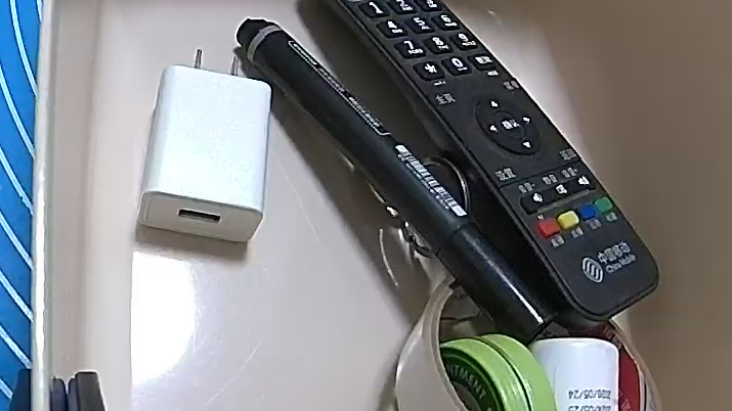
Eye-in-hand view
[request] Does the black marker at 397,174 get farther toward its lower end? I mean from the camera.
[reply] nope
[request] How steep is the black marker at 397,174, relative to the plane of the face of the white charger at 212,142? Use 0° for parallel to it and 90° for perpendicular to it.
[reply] 10 degrees
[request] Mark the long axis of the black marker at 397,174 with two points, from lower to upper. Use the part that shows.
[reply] 539,336 and 244,22
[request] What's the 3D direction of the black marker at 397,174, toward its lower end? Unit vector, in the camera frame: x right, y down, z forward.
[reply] x=0.65, y=0.70, z=-0.30
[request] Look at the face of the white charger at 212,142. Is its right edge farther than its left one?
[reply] yep
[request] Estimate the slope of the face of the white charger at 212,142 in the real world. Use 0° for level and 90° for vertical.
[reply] 1 degree
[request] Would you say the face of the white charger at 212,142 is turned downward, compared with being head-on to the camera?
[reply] nope
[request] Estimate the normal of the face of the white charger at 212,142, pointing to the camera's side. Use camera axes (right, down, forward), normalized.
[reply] x=0.35, y=-0.43, z=-0.83
